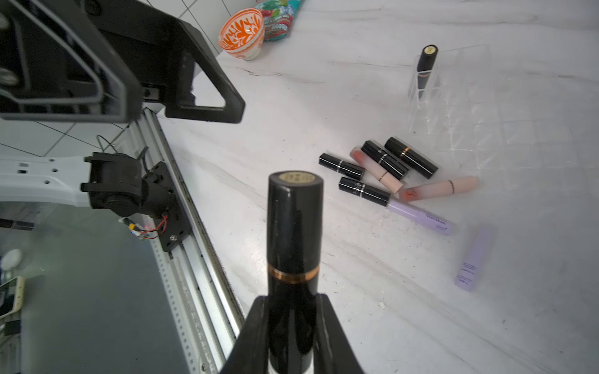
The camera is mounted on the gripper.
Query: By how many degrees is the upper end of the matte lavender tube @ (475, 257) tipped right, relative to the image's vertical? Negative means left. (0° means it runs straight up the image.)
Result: 23
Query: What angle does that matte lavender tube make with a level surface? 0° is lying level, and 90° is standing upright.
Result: 0°.
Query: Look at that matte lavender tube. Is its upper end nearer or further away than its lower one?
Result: Further away.
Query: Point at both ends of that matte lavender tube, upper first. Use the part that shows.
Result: (488, 225) and (462, 289)
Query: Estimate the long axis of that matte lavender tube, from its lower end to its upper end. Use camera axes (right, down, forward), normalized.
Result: (0.51, -0.85, 0.15)
